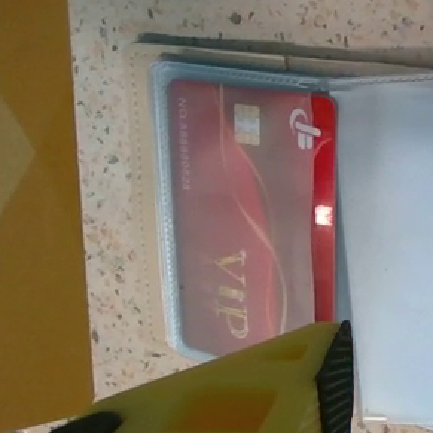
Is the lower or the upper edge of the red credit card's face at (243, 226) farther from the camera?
The lower edge
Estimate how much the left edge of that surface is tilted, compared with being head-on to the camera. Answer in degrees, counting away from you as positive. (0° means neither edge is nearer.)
50
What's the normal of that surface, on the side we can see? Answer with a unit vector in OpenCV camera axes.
[-0.75, 0.31, -0.58]
